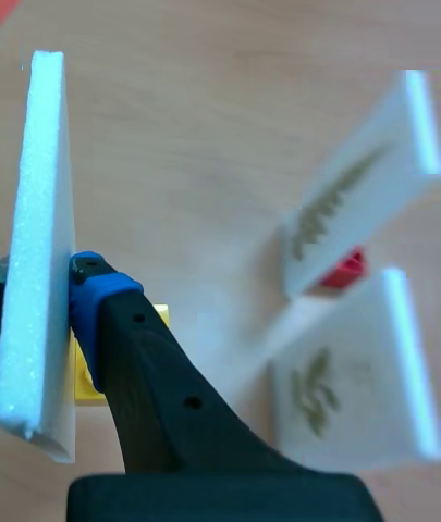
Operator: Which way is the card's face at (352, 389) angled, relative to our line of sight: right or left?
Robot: left
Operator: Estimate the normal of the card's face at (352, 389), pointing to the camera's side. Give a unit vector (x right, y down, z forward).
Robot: (-0.95, -0.14, -0.27)
